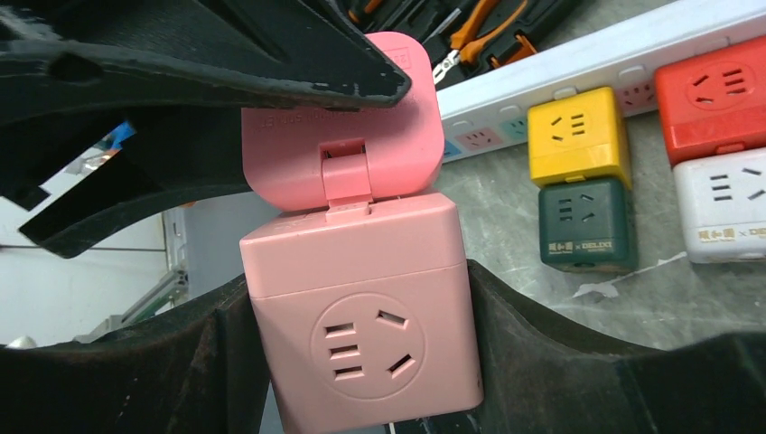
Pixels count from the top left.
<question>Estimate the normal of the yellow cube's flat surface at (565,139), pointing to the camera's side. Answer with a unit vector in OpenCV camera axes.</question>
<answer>(-0.63, -0.24, -0.74)</answer>
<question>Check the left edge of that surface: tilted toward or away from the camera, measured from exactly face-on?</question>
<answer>Away</answer>
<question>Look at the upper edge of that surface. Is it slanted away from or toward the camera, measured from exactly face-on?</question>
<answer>Away</answer>
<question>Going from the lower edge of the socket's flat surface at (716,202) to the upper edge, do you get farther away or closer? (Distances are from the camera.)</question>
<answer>Farther away</answer>
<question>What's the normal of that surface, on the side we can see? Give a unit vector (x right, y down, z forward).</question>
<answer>(-0.64, -0.20, -0.74)</answer>
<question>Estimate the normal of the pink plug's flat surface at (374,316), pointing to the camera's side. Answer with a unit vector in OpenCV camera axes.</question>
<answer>(-0.01, 0.13, -0.99)</answer>
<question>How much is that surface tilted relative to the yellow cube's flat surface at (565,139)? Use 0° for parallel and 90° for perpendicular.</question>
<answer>45 degrees</answer>
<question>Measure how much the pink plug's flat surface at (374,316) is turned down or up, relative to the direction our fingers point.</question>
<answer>42 degrees up</answer>
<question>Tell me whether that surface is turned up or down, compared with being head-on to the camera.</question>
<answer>Down</answer>
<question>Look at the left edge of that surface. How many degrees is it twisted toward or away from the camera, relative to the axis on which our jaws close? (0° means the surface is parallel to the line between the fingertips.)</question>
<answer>1 degree toward</answer>
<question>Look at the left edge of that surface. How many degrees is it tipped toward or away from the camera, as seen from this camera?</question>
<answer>2 degrees away</answer>
